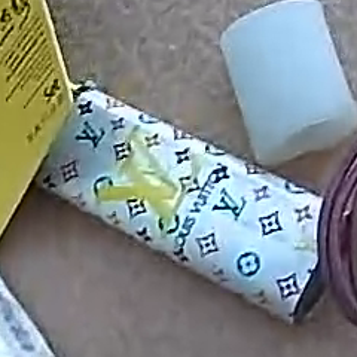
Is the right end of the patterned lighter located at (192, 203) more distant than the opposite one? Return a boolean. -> false
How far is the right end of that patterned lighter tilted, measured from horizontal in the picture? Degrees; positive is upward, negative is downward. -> -28
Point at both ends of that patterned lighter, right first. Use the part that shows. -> (331, 275) and (54, 130)
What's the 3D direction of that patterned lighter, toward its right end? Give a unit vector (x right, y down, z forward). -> [0.77, 0.40, -0.50]
